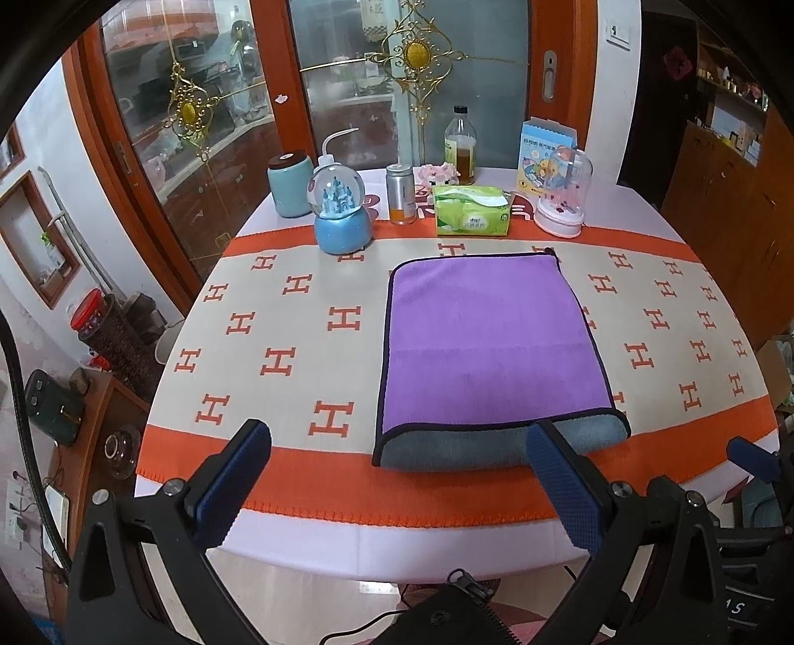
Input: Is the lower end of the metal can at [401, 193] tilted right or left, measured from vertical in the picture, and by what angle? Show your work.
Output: Ends: lower [403, 223]; upper [398, 163]
Result: right by 5°
